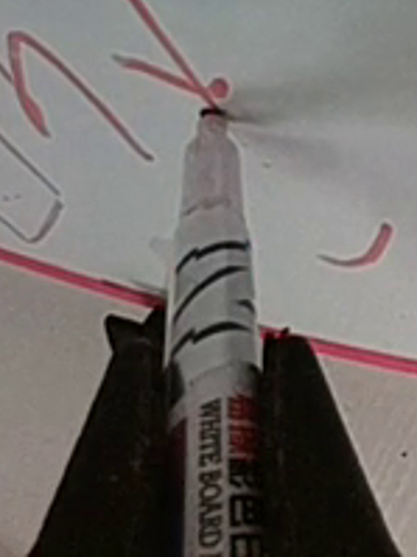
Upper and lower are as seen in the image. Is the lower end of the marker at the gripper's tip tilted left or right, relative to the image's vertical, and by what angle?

1° left

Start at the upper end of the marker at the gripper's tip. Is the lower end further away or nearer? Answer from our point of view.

nearer

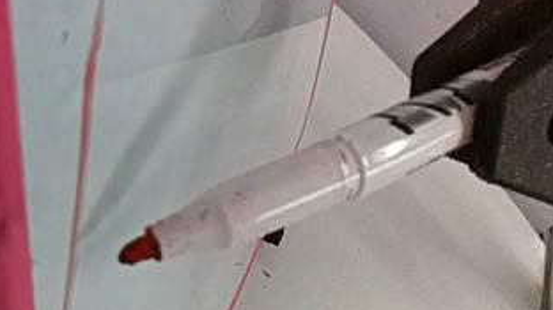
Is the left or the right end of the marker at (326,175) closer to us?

left

